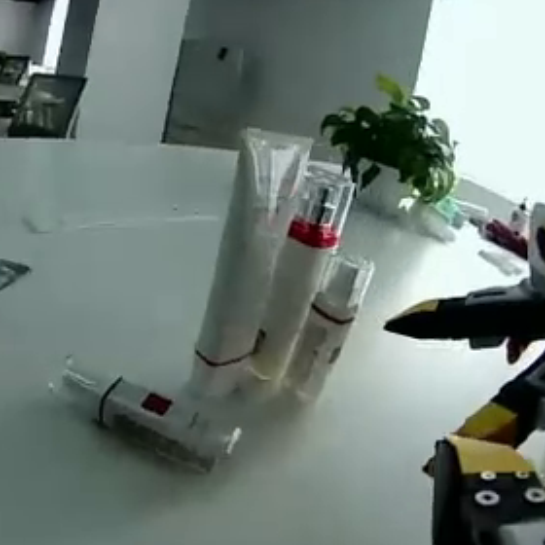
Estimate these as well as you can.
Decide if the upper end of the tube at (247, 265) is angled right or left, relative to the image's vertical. right
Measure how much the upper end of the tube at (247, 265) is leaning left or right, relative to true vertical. 0 degrees
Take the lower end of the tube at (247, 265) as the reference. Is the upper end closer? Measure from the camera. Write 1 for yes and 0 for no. 1
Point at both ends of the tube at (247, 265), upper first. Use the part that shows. (282, 131) and (207, 398)
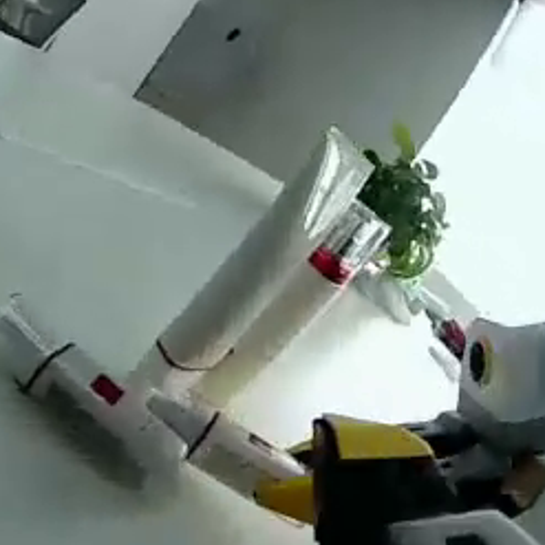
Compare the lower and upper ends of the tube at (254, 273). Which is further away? lower
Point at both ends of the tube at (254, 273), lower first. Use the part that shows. (143, 394) and (357, 145)
